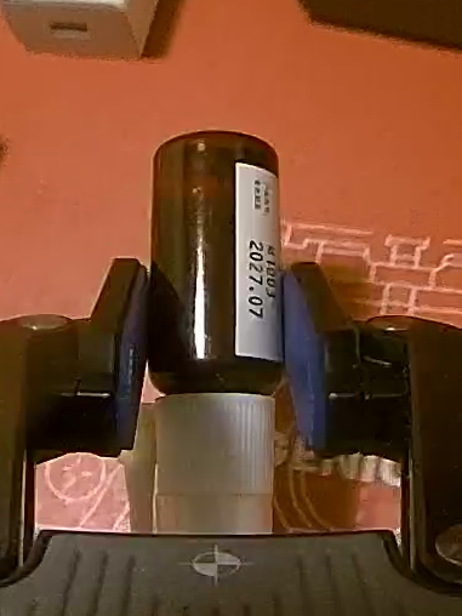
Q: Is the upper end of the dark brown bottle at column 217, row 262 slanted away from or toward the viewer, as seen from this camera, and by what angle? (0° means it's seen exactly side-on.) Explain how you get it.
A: Ends: upper column 218, row 131; lower column 215, row 393
Axis, lower to upper (right, down, forward): x=0.00, y=-0.91, z=0.41
Result: away from the viewer by 27°
